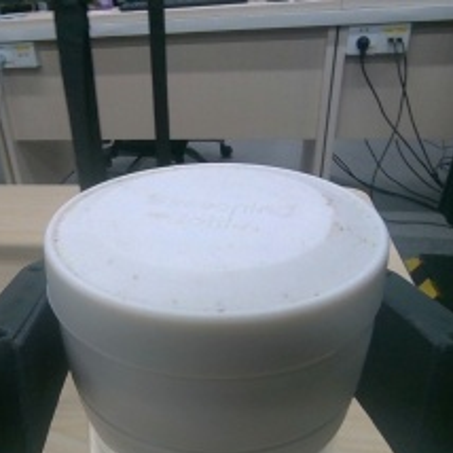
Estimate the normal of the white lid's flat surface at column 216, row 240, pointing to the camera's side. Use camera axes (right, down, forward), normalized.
(0.01, -0.88, -0.48)

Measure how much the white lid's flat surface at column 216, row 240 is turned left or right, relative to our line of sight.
1 degree right

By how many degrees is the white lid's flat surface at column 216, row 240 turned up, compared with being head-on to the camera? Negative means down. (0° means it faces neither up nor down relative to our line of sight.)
60

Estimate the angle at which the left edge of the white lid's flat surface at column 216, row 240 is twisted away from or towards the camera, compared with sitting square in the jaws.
4 degrees away from the camera

